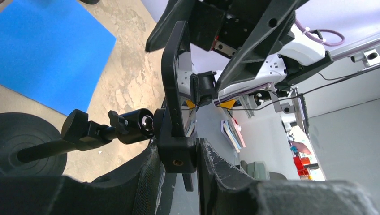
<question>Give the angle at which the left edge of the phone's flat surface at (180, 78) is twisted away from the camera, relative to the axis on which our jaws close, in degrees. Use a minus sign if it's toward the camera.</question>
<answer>-80</answer>
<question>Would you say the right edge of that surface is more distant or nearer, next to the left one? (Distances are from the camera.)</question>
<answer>More distant.</answer>
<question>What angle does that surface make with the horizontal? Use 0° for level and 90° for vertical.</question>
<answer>22°.</answer>
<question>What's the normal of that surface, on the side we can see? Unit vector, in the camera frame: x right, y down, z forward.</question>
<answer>[0.98, -0.02, -0.19]</answer>
